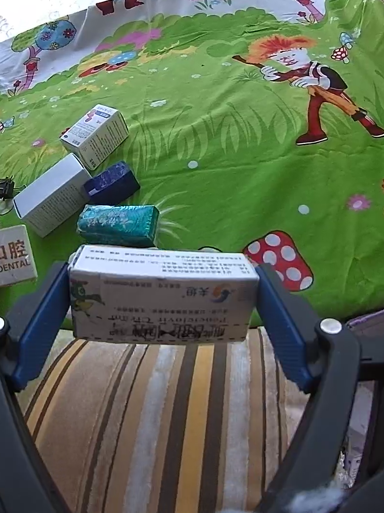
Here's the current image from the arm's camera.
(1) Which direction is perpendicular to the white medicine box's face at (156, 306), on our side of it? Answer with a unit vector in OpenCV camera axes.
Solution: [0.14, 0.39, -0.91]
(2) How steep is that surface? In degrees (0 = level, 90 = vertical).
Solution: 50 degrees
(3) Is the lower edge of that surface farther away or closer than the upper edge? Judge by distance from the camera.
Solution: farther away
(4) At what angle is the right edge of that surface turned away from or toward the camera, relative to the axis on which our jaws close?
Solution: away by 3 degrees
